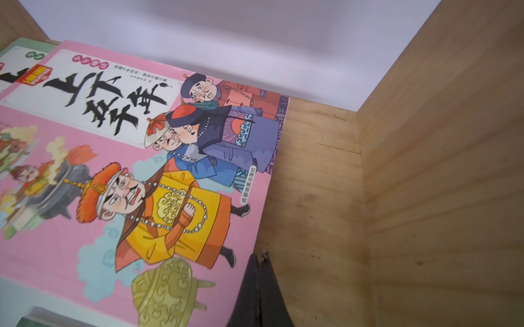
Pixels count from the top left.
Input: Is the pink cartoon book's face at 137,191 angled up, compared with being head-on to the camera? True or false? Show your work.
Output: Normal (right, down, forward): [0.10, -0.44, -0.89]
Result: true
